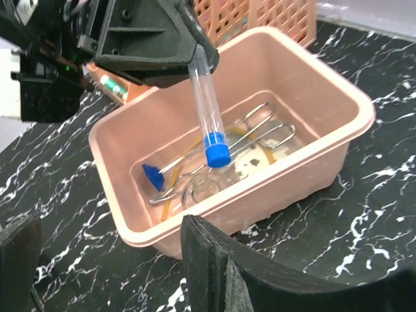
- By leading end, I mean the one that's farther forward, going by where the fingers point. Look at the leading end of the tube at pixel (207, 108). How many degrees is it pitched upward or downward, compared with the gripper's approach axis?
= 14 degrees up
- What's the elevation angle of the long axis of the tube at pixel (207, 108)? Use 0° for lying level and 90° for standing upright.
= 8 degrees
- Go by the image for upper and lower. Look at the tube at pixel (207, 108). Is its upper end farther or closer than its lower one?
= farther
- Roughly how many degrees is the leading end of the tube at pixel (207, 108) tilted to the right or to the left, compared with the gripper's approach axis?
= 3 degrees left
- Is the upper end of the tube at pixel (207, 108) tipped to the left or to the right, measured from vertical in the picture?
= left
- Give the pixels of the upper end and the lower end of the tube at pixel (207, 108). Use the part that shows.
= (193, 46) and (220, 167)
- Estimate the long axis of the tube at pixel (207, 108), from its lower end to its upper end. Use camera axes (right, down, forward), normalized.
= [-0.18, -0.86, 0.48]
